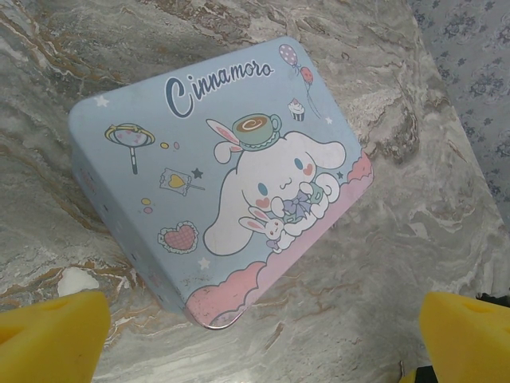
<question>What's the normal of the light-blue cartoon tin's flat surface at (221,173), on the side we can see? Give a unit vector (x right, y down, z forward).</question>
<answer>[0.47, -0.24, -0.85]</answer>
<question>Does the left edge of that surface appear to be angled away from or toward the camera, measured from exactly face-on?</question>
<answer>Toward.</answer>
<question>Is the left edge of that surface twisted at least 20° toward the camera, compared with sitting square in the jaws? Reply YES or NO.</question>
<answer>YES</answer>
